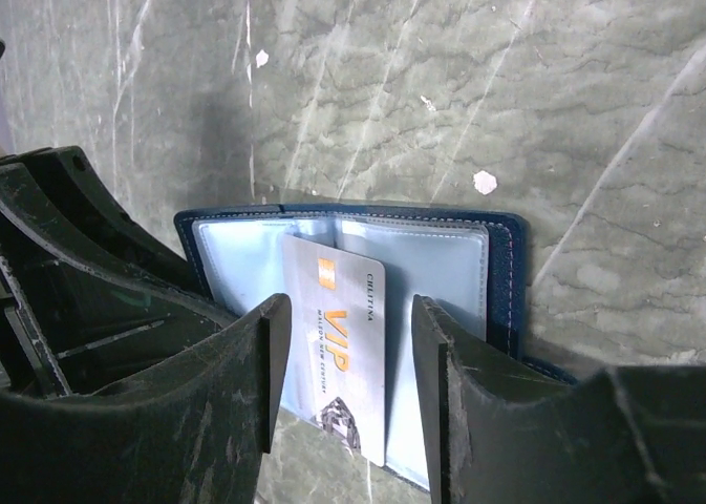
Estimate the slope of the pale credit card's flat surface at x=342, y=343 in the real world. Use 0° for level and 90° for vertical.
2 degrees.
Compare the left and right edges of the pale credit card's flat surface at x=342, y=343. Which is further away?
Left.
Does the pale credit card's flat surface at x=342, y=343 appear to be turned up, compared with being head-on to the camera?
No.
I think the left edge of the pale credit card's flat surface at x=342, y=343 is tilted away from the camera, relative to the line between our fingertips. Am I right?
Yes.
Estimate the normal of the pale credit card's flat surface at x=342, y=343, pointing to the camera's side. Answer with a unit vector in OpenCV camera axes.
x=-0.67, y=0.23, z=-0.71
